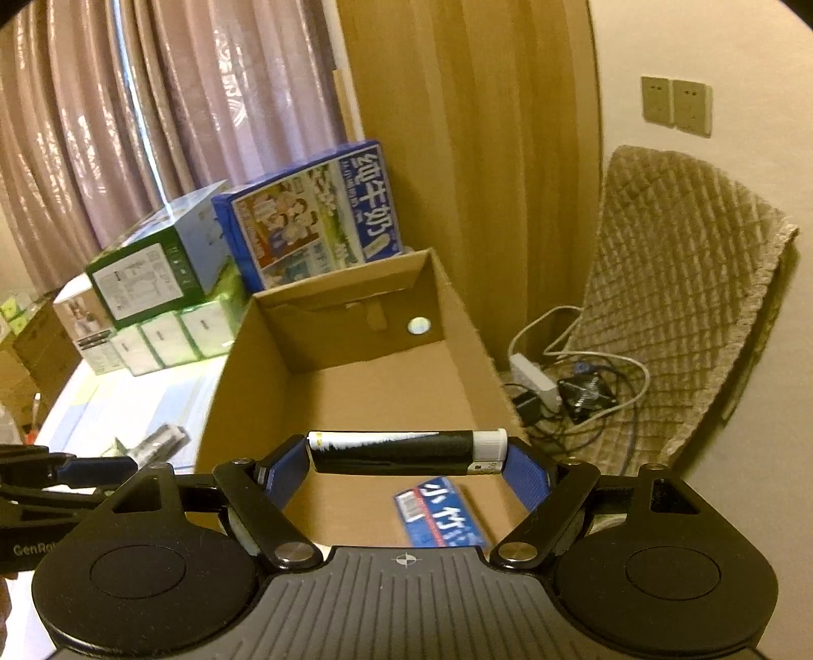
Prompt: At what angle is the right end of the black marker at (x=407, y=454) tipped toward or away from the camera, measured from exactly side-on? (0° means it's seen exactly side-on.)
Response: toward by 2 deg

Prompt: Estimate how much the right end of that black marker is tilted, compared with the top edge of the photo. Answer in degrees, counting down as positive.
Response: 0

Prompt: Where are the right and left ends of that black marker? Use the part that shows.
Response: (x=507, y=452) and (x=307, y=452)

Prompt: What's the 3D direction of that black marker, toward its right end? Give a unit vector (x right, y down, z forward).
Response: (1.00, -0.01, -0.04)

